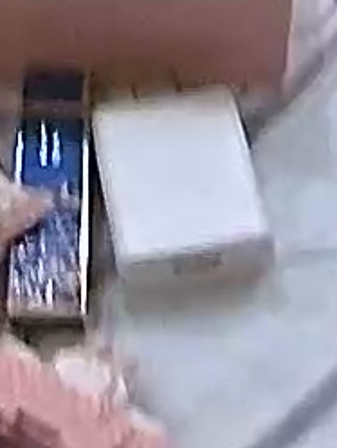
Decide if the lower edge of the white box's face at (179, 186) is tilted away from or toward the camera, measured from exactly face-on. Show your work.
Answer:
Normal (right, down, forward): (-0.02, -0.49, -0.87)
Result: Toward
